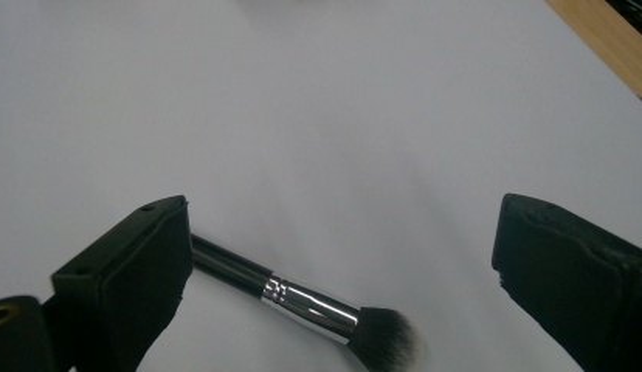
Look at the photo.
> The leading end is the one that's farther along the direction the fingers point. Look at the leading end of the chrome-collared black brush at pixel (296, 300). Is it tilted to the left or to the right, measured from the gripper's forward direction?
to the left
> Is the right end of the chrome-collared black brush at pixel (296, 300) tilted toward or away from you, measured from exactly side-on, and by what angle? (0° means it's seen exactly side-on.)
4° toward me
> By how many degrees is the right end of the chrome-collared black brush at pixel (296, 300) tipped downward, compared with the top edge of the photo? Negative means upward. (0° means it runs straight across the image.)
25
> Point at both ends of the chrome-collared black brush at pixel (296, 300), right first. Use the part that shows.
(413, 355) and (186, 247)
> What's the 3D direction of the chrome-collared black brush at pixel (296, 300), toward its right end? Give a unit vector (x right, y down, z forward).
[0.92, 0.38, -0.13]
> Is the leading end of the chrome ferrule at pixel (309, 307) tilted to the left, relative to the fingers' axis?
yes
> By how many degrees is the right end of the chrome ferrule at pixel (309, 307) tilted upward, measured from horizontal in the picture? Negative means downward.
-26
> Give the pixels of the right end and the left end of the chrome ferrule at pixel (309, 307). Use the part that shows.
(354, 329) and (265, 286)
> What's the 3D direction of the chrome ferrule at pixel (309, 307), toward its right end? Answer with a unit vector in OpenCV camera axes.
[0.91, 0.39, -0.12]
